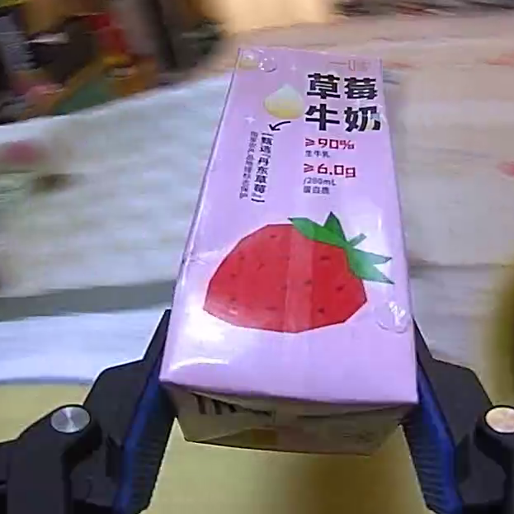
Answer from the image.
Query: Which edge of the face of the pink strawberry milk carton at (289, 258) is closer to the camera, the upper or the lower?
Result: Lower.
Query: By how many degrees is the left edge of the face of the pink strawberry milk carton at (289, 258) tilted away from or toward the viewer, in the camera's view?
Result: 4 degrees toward.
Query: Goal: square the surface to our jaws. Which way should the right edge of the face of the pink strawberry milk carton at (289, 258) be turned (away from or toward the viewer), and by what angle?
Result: Turn it 3 degrees toward the viewer.
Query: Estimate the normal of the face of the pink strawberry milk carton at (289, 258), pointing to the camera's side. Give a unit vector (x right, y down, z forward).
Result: [0.01, -0.54, -0.84]
